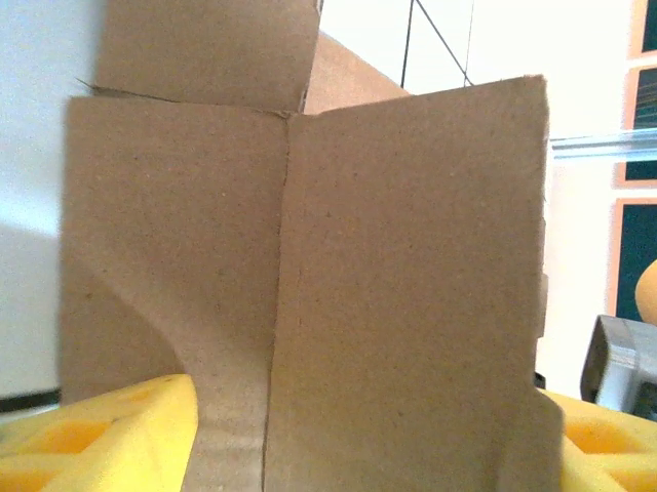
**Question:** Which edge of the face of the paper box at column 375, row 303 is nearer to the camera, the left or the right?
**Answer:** the right edge

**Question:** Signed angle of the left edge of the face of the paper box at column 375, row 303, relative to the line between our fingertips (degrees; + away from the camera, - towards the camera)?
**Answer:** 32

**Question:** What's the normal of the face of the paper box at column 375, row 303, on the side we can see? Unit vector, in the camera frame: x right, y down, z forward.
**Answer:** (-0.54, 0.04, -0.84)

